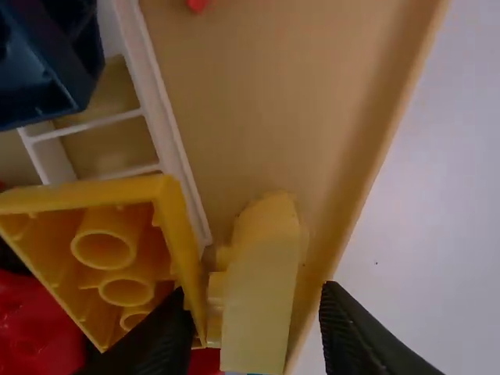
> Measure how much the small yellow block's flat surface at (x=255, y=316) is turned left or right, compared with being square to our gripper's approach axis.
2° right.
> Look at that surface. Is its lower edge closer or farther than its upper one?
Farther.
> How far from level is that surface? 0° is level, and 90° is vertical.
3°.
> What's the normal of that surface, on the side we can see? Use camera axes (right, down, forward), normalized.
(0.01, 0.36, -0.93)
